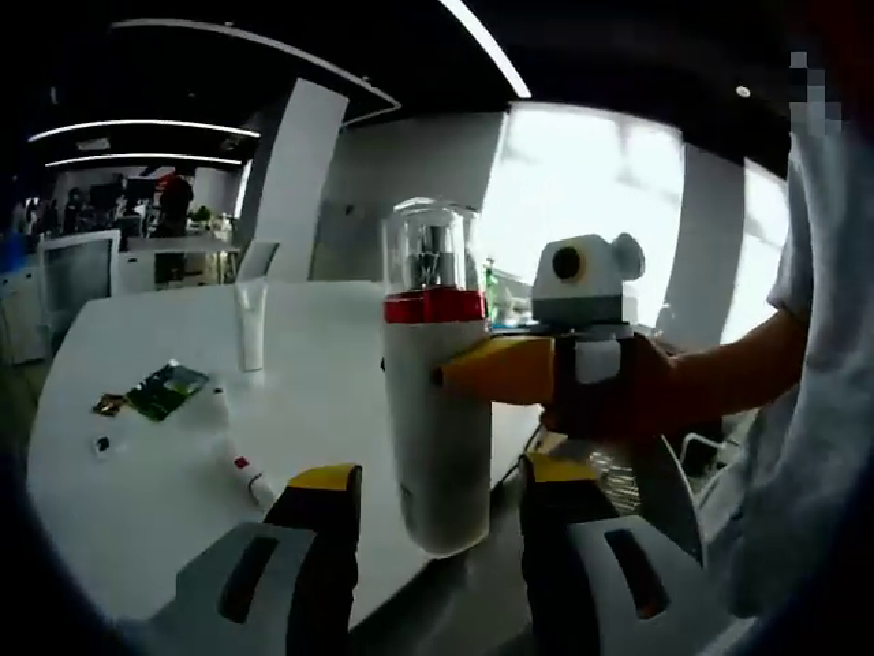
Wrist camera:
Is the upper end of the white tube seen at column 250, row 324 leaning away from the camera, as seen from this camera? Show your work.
Ends: upper column 252, row 277; lower column 252, row 371
Axis, lower to upper (right, down, forward): x=0.17, y=-0.96, z=-0.23
Result: nope
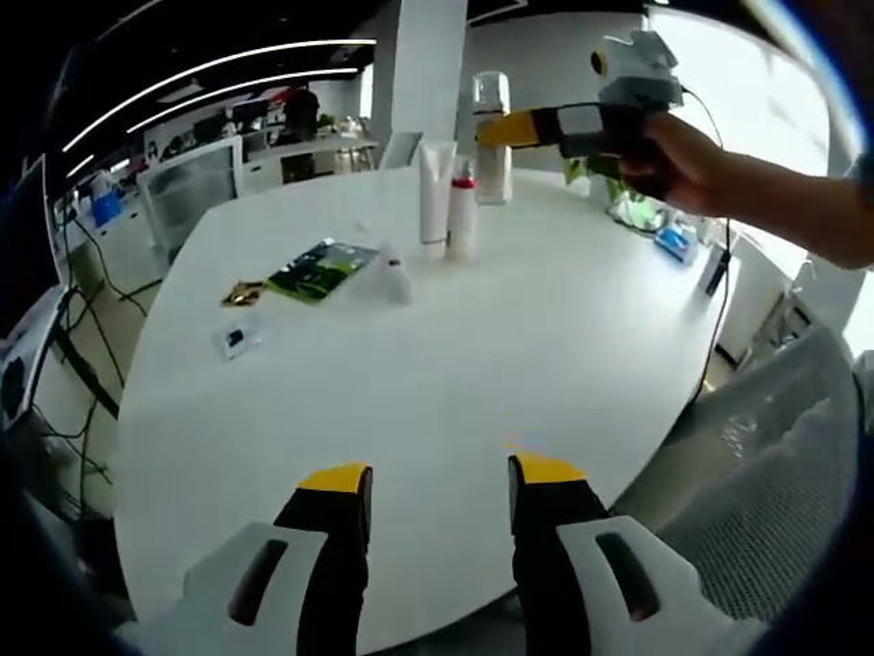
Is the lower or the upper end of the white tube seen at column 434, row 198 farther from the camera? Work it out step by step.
Ends: upper column 436, row 141; lower column 432, row 256
Axis, lower to upper (right, down, forward): x=0.03, y=-0.76, z=-0.65
Result: the lower end
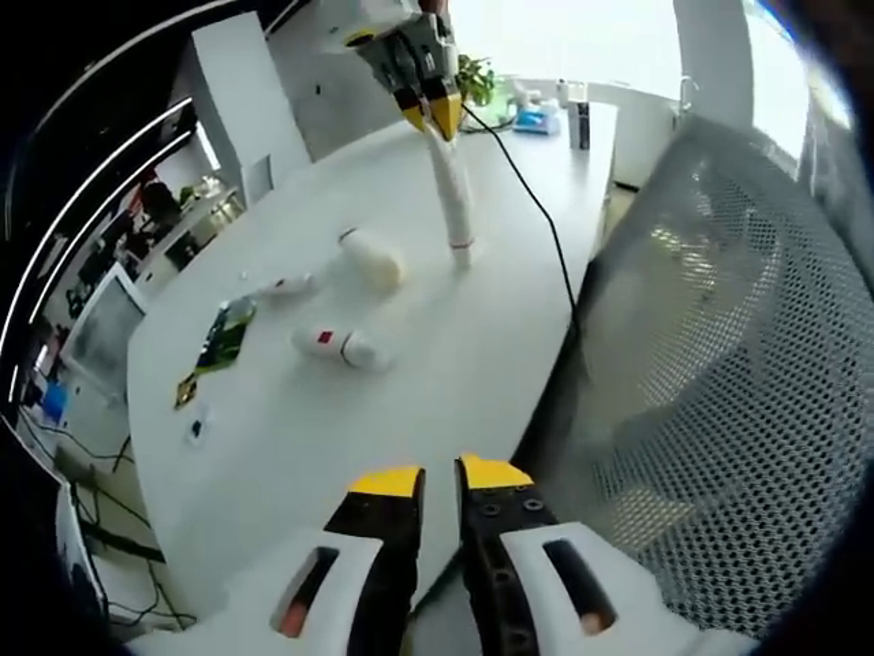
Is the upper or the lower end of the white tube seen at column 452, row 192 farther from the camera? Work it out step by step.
Ends: upper column 436, row 118; lower column 466, row 268
Axis, lower to upper (right, down, forward): x=-0.21, y=-0.61, z=-0.76
Result: the lower end
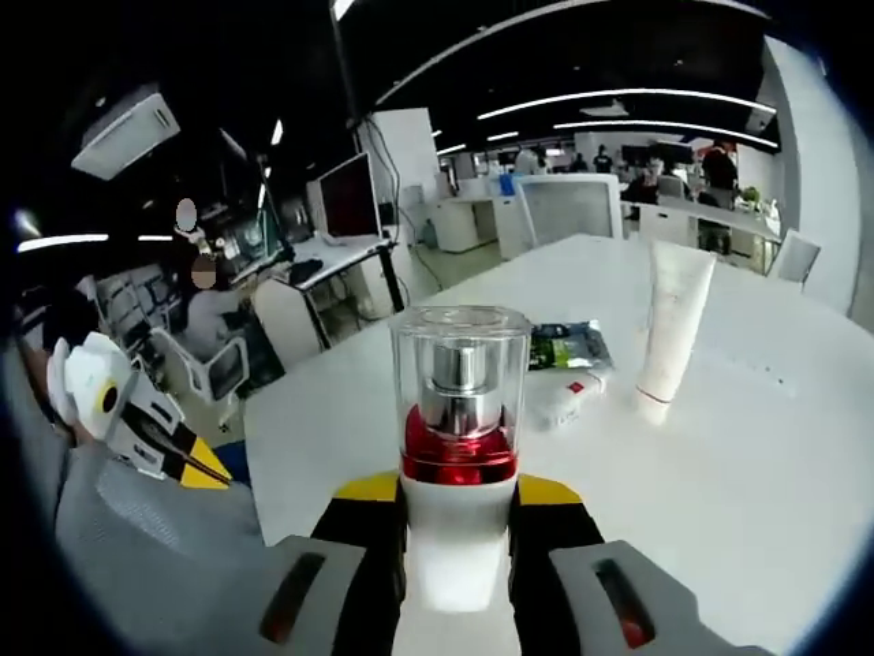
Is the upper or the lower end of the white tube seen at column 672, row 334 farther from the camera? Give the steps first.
Ends: lower column 646, row 421; upper column 684, row 245
Axis, upper to lower (right, down, forward): x=0.18, y=0.88, z=0.43
Result: the lower end
